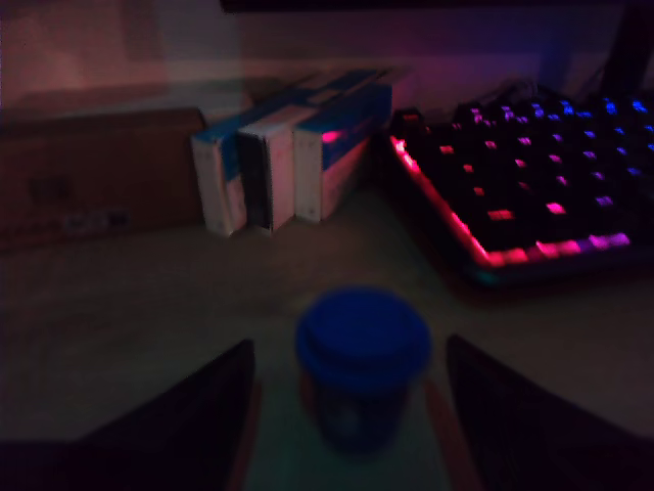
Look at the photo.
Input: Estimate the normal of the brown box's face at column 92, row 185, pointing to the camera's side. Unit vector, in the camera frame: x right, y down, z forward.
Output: [0.27, 0.52, -0.81]
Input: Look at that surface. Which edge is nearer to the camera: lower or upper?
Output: the upper edge
